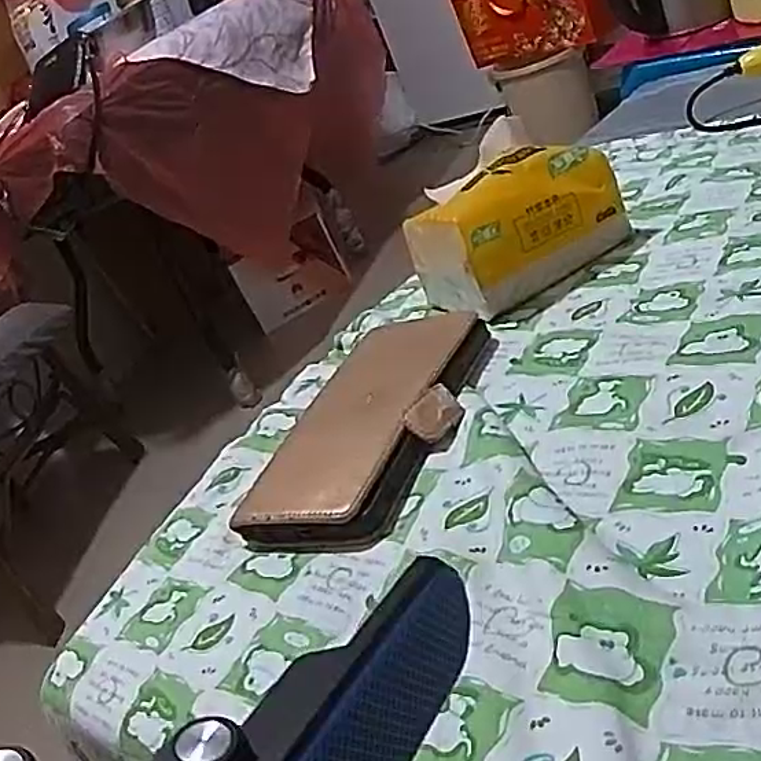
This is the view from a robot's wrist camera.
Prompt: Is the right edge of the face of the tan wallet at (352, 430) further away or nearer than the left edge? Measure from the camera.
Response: Nearer

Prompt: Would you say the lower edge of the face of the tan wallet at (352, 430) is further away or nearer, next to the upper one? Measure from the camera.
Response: Nearer

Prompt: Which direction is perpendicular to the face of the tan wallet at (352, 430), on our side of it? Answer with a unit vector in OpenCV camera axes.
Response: [-0.42, -0.81, -0.41]

